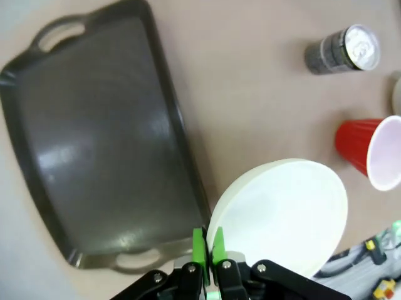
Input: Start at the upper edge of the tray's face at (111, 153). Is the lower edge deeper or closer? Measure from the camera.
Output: Deeper
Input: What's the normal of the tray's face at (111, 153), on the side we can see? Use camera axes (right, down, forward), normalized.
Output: (0.02, 0.23, -0.97)
